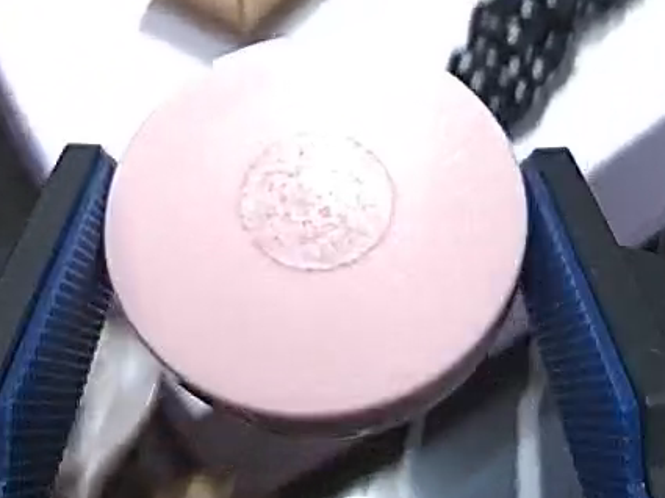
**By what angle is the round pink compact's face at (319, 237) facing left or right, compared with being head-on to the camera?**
6 degrees left

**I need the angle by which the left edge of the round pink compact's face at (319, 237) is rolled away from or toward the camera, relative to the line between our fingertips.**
6 degrees away from the camera

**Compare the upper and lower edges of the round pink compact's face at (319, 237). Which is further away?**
The upper edge

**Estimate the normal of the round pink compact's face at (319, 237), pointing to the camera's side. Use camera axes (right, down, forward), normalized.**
[-0.08, -0.32, -0.94]

